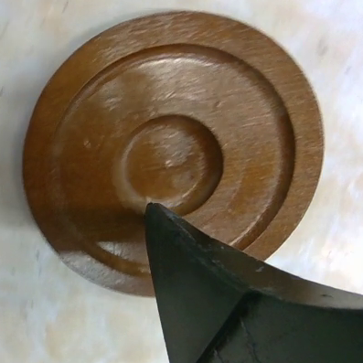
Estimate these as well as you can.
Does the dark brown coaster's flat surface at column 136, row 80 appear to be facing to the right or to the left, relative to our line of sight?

To the right.

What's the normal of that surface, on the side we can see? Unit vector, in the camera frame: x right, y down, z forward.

x=0.25, y=0.32, z=-0.91

